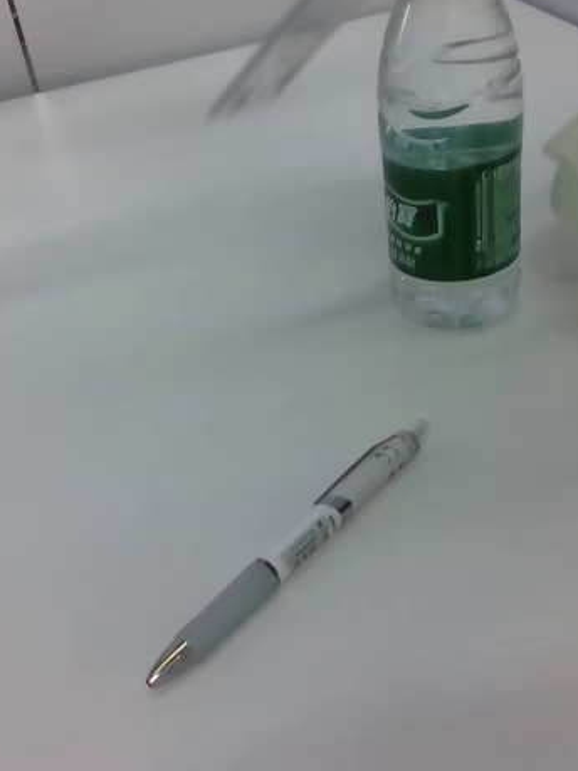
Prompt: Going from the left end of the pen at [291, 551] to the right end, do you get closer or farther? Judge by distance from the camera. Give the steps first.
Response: Ends: right [425, 422]; left [150, 687]
Axis, left to right (right, down, forward): (0.63, -0.50, 0.60)
Result: farther

